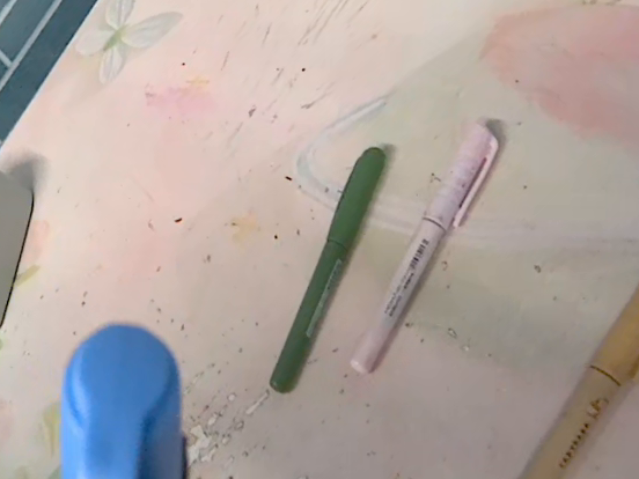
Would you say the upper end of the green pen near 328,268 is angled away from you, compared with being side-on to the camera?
Yes.
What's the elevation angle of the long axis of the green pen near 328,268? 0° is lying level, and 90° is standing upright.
0 deg.
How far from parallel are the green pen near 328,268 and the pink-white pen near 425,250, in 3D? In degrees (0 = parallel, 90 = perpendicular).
9 deg.
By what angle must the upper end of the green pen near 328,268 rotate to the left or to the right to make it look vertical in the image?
Turn it to the left by 22 deg.
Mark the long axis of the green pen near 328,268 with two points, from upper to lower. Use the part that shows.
377,146 and 279,392
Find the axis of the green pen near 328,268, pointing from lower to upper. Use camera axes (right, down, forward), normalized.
x=0.39, y=-0.87, z=0.29
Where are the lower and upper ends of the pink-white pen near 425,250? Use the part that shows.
358,372 and 492,126
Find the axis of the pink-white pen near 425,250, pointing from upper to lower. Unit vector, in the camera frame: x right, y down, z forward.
x=-0.51, y=0.83, z=-0.21
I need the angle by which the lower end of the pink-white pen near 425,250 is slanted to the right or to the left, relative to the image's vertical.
To the left by 29 deg.
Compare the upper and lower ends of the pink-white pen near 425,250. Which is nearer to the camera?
The lower end.
